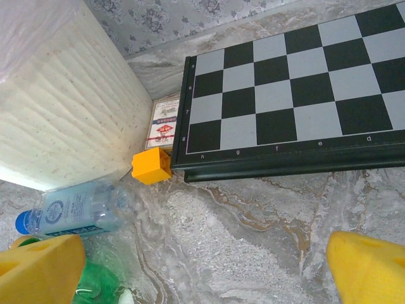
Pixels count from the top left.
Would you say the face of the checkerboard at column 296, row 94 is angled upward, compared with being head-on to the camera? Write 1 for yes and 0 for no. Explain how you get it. Normal (right, down, forward): (-0.36, -0.45, -0.82)
Result: 1
